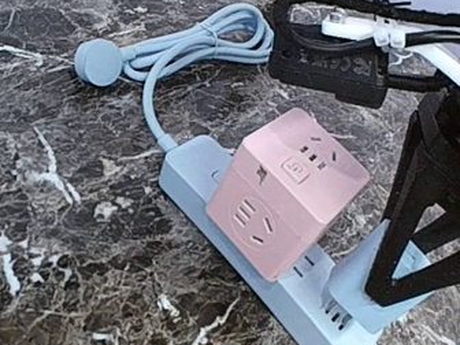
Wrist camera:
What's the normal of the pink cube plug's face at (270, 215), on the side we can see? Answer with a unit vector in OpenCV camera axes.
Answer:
[-0.61, 0.35, -0.71]
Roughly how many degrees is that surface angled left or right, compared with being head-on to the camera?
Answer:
37 degrees left
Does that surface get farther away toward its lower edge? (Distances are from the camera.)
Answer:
yes
